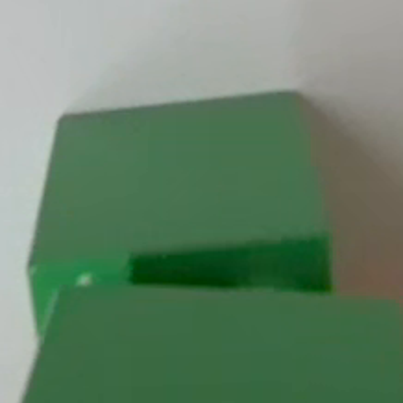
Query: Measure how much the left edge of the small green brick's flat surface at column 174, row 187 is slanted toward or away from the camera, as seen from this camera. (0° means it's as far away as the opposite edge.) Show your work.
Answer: Normal (right, down, forward): x=-0.05, y=-0.85, z=-0.52
Result: 7° away from the camera
